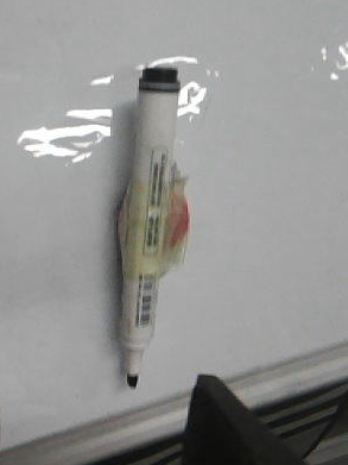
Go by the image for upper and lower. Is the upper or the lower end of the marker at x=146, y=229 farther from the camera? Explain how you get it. Ends: upper x=162, y=67; lower x=130, y=387
Axis, lower to upper (right, down, forward): x=0.11, y=-0.93, z=-0.36
Result: the lower end
